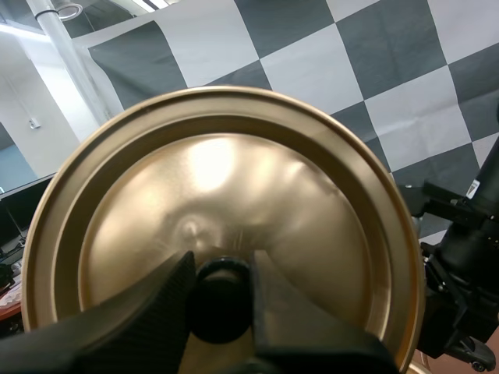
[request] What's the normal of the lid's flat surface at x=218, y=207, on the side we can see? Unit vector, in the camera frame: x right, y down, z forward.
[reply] x=-0.03, y=-0.02, z=-1.00
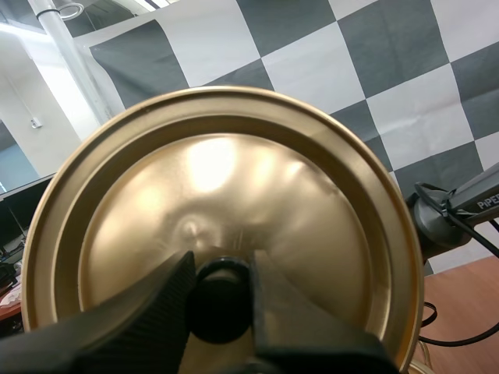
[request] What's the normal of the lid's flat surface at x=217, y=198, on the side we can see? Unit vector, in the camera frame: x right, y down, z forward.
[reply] x=-0.02, y=-0.15, z=-0.99
